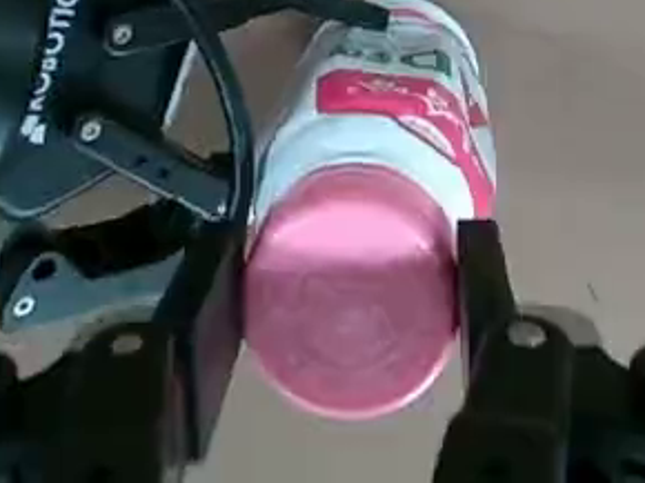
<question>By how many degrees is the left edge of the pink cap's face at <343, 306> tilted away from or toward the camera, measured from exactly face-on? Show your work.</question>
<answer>Normal (right, down, forward): (-0.10, 0.26, -0.96)
Result: away by 5°</answer>
